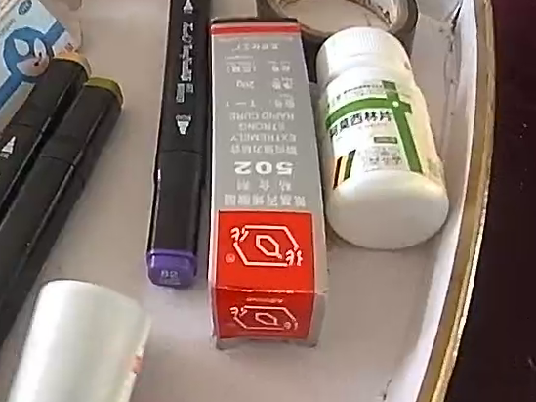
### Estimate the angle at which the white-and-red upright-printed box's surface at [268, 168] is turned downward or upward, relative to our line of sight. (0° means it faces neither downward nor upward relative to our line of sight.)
37° up

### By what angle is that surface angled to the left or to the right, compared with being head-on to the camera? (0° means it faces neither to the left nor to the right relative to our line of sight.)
0°

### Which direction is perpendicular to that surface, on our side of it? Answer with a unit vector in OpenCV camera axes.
(0.01, -0.56, -0.83)

